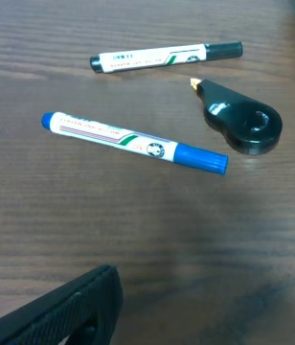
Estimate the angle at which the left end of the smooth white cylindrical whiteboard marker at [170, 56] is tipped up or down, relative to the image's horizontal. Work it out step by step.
Ends: left [90, 65]; right [242, 48]
Result: 6° down

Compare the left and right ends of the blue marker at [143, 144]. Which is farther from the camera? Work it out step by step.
Ends: left [42, 117]; right [226, 165]
Axis, right to left (right, down, forward): (-0.92, -0.25, 0.31)
Result: left

